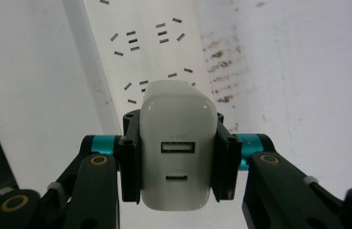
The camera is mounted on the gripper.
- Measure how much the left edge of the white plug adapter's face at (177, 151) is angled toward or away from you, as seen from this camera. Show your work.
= Normal (right, down, forward): [0.11, 0.24, -0.96]
Result: Toward me by 7 deg
